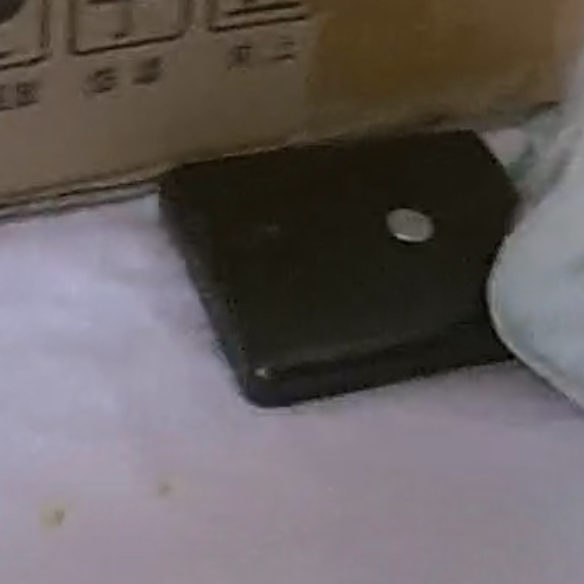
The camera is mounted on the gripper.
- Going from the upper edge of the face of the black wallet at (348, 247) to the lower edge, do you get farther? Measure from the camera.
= No.
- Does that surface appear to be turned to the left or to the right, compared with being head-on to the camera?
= Right.
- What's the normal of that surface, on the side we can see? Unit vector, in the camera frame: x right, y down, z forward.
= x=0.17, y=-0.67, z=-0.73
